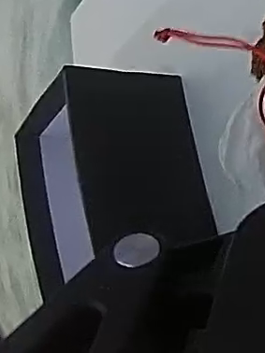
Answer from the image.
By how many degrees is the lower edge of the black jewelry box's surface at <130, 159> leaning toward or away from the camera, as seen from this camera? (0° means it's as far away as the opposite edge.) 15° toward the camera
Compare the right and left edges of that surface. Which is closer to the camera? the left edge
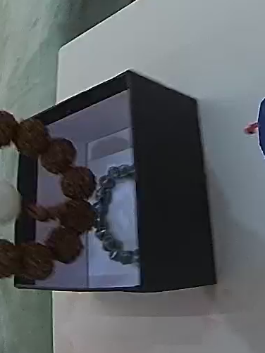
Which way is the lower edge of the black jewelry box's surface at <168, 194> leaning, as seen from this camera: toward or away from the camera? toward the camera
